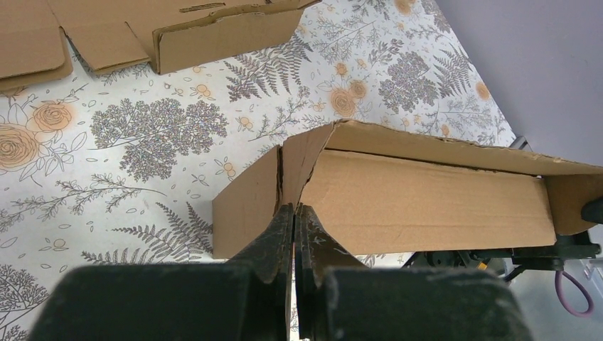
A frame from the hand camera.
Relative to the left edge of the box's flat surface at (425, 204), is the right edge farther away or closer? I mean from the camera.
Farther away
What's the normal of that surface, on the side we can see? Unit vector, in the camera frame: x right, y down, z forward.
(0.43, -0.18, -0.89)
